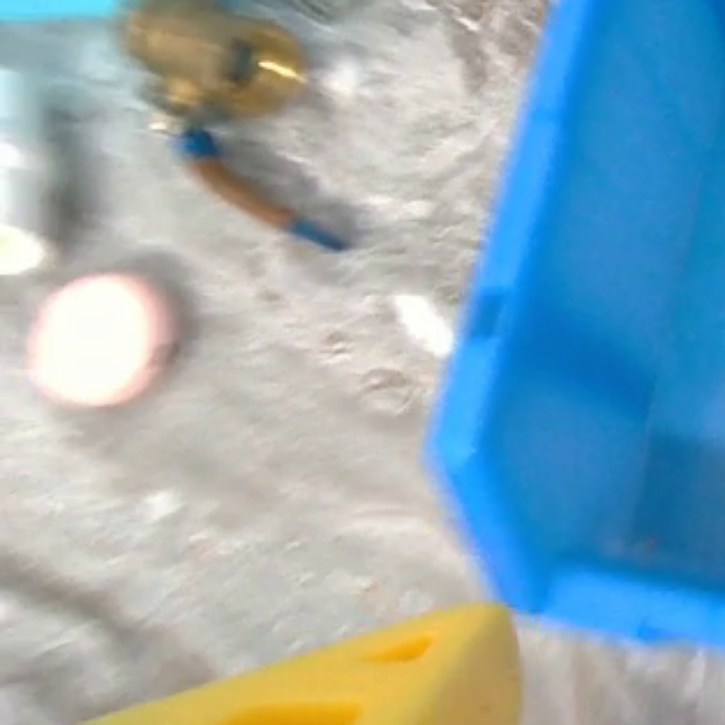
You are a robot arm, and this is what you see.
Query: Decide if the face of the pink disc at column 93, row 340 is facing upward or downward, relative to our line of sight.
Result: up
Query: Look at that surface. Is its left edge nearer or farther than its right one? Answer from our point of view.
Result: farther
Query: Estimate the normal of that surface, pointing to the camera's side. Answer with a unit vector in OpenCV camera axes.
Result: [-0.51, -0.12, -0.85]
